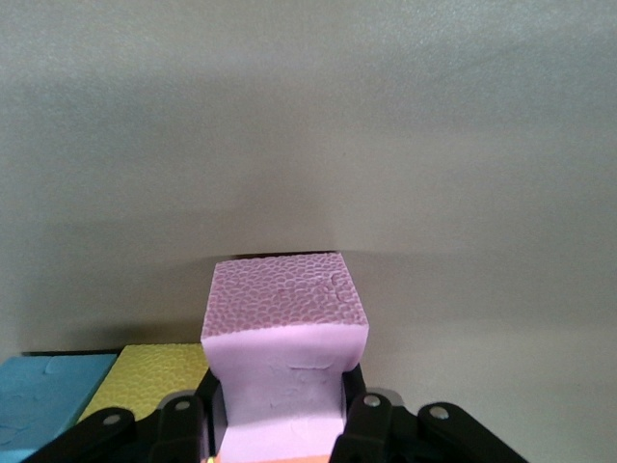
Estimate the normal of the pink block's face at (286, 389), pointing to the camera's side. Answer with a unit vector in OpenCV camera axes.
(0.11, 0.33, -0.94)
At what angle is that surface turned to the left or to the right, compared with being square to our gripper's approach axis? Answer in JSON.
{"direction": "right", "degrees": 6}
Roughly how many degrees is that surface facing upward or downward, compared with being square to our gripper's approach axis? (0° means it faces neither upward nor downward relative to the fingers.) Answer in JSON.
{"direction": "down", "degrees": 13}
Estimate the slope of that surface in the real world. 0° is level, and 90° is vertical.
7 degrees
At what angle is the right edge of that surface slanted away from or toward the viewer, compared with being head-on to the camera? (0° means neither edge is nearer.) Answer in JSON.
{"direction": "away", "degrees": 5}
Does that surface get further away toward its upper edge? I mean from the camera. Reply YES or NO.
NO
